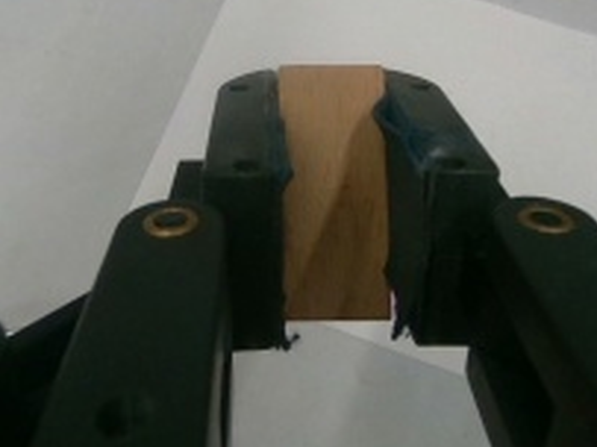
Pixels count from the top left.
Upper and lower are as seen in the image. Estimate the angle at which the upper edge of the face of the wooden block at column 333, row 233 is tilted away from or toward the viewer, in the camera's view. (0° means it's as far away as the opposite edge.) toward by 8°
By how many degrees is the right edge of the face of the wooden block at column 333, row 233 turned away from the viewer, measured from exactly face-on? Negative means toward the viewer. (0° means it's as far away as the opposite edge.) 6
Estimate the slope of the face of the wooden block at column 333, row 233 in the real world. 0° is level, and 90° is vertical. 18°
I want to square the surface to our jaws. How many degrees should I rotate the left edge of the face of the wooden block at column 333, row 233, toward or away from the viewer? turn it away from the viewer by 2°
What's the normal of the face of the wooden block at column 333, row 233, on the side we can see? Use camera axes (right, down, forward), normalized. (0.04, 0.11, -0.99)
